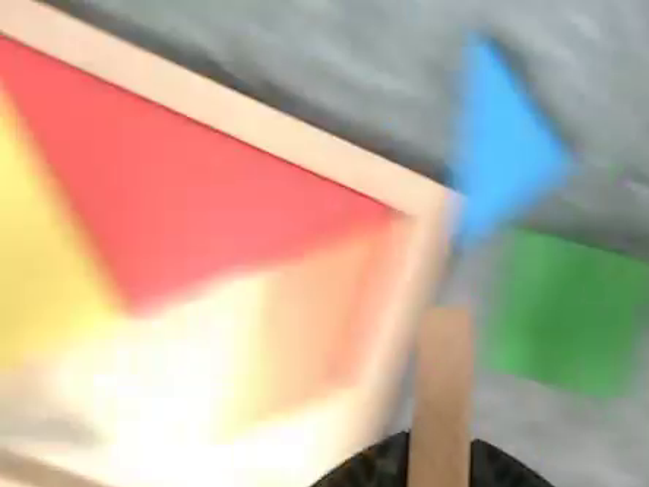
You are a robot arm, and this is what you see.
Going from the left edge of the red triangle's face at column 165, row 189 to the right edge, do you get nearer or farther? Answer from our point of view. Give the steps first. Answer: Normal (right, down, forward): (-0.17, 0.11, -0.98)
Result: Nearer
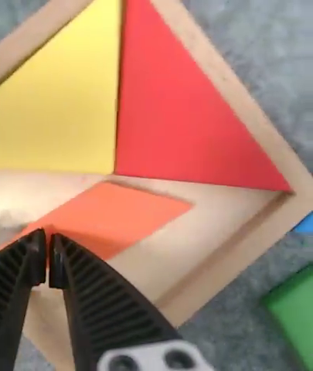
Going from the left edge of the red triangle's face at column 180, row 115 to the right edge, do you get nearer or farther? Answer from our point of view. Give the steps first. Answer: Normal (right, down, forward): (0.34, 0.04, -0.94)
Result: Farther
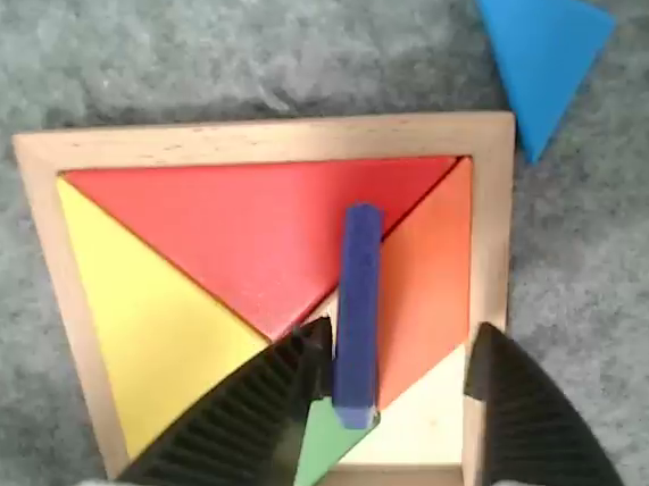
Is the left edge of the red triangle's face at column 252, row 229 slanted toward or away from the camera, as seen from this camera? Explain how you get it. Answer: Normal (right, down, forward): (-0.15, 0.34, -0.93)
Result: Away from the camera
